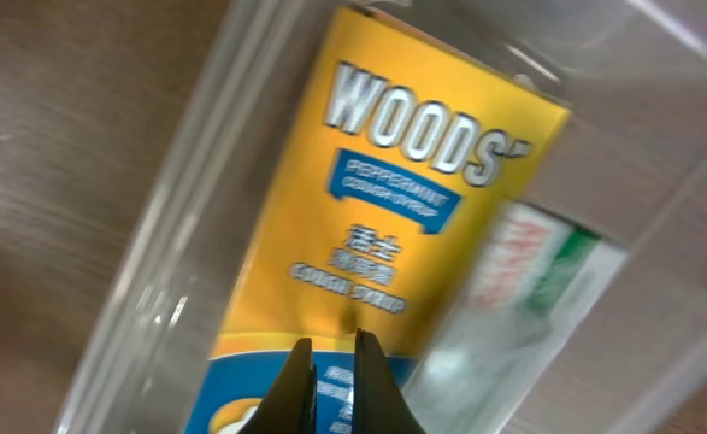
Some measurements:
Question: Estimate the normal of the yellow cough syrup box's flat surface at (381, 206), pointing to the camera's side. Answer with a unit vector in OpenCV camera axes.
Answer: x=0.09, y=0.33, z=-0.94

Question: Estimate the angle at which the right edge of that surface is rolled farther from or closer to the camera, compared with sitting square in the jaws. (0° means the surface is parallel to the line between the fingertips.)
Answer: 1° farther

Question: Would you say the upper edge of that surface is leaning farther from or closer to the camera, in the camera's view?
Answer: closer

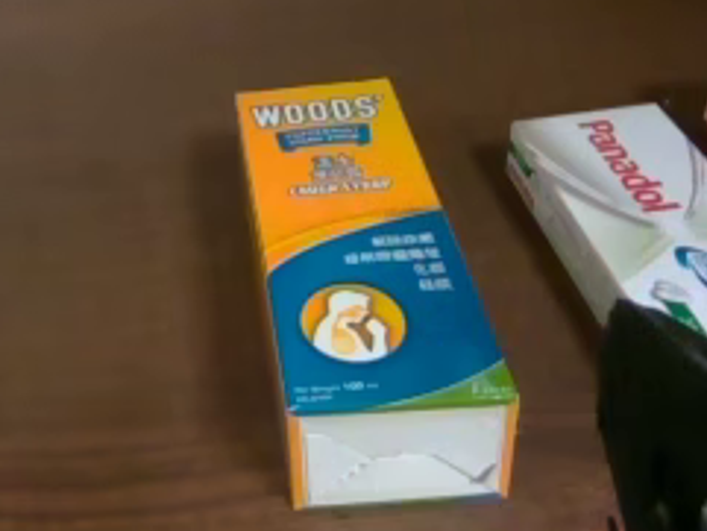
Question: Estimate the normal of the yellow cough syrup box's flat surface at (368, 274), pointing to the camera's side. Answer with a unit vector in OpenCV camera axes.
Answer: x=0.01, y=-0.72, z=-0.70

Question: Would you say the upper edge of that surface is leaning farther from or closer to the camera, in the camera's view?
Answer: farther

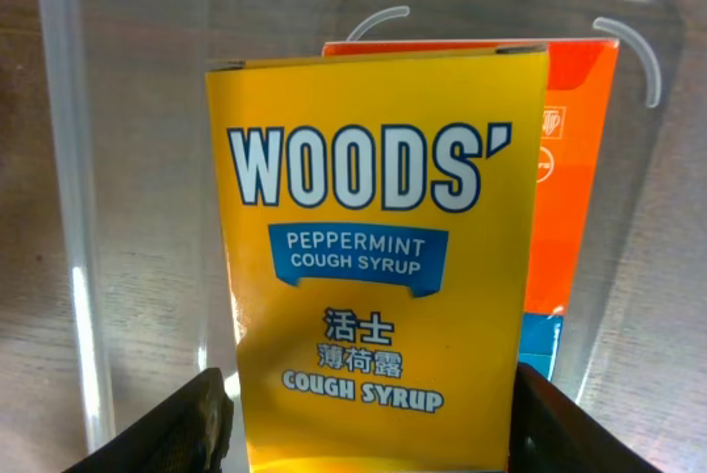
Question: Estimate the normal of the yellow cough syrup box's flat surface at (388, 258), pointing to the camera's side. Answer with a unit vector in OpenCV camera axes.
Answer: x=-0.21, y=0.26, z=-0.94

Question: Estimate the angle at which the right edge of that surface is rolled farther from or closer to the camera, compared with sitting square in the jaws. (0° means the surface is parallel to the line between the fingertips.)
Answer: 13° closer

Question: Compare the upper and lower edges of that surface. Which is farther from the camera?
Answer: lower

